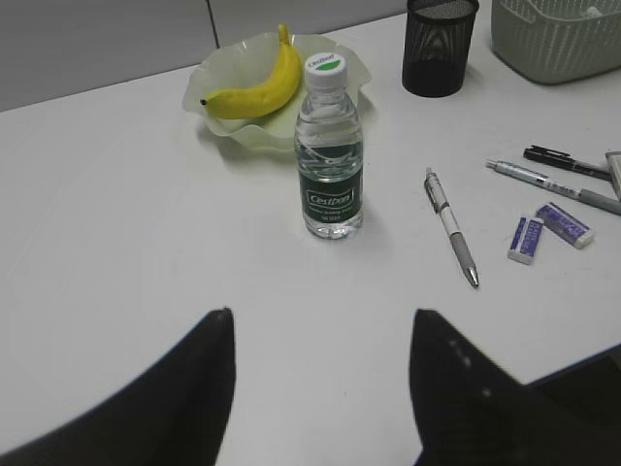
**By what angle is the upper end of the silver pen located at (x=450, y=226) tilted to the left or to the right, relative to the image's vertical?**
24° left

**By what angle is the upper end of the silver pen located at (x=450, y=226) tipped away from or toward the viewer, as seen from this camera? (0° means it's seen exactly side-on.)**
38° away

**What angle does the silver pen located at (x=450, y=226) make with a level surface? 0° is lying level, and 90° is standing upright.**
1°

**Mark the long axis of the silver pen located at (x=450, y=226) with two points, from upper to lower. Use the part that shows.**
(x=425, y=169) and (x=477, y=286)

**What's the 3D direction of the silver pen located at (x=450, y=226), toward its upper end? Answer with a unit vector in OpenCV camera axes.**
(-0.12, -0.75, 0.66)

